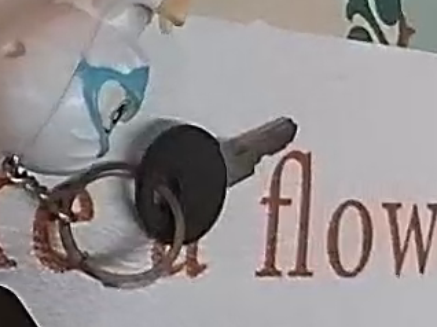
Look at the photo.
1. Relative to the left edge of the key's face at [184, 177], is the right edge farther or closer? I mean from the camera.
Farther.
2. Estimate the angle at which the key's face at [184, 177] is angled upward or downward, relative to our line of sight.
2 deg downward.
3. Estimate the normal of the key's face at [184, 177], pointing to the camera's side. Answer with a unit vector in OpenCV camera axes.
x=0.59, y=0.01, z=-0.81
